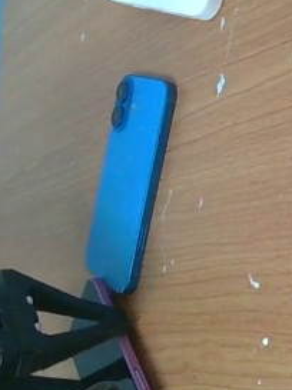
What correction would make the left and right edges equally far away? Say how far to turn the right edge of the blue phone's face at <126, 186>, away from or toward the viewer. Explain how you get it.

Normal (right, down, forward): (-0.87, -0.11, -0.49)
Result: turn it 62 degrees away from the viewer

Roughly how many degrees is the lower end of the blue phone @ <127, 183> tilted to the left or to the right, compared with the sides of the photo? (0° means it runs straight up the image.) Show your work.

Ends: lower <104, 290>; upper <151, 76>
Result: 12 degrees to the left

